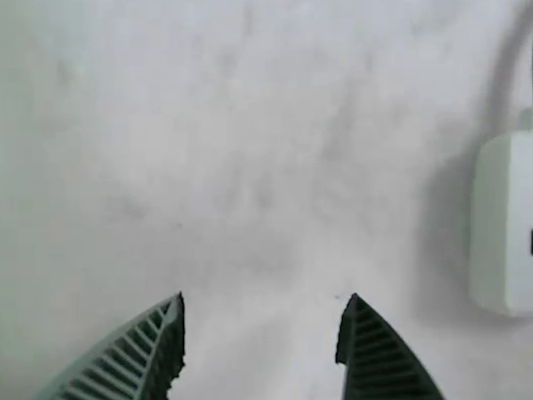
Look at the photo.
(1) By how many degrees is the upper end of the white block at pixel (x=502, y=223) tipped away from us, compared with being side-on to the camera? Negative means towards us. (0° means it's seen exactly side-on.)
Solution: -5
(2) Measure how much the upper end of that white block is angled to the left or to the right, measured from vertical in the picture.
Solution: 1° right
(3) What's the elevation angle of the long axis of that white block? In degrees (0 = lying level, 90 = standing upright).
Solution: 1°
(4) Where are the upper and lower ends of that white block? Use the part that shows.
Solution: (x=504, y=132) and (x=500, y=313)
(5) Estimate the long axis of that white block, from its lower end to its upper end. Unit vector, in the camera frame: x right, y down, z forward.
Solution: x=-0.02, y=-1.00, z=-0.03
